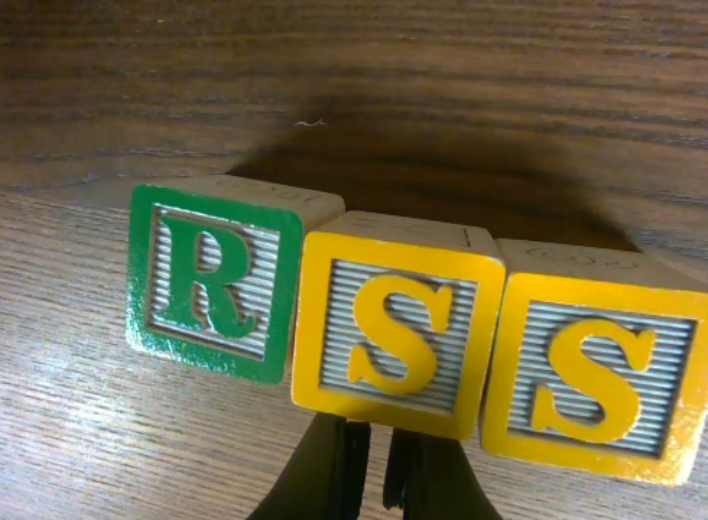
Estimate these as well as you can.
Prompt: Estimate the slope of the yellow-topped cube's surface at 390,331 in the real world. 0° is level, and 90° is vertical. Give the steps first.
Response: Normal (right, down, forward): x=-0.20, y=0.19, z=-0.96
Up: x=-0.20, y=0.21, z=-0.96
Result: 1 degree.

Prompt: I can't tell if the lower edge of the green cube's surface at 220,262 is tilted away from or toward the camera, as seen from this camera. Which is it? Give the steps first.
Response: Normal (right, down, forward): x=-0.19, y=0.21, z=-0.96
Result: Away.

